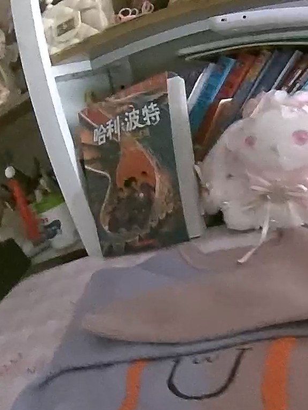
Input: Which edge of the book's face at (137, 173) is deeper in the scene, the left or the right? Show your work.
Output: Normal (right, down, forward): x=-0.59, y=0.15, z=-0.79
Result: left
